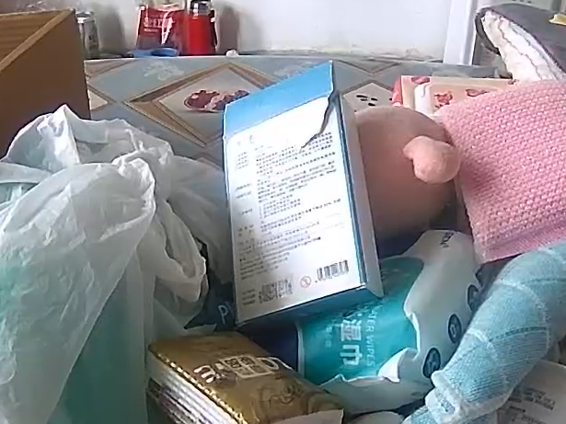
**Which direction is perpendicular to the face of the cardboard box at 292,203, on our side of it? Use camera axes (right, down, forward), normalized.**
[-0.49, -0.37, -0.79]

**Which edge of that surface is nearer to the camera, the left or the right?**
the right edge

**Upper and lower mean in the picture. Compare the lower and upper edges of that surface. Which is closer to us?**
the lower edge

